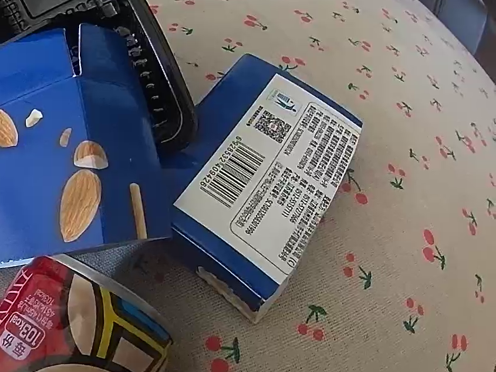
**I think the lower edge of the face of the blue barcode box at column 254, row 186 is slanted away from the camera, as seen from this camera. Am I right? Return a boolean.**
false

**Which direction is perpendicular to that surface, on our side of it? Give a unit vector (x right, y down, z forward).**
x=0.19, y=-0.53, z=-0.82

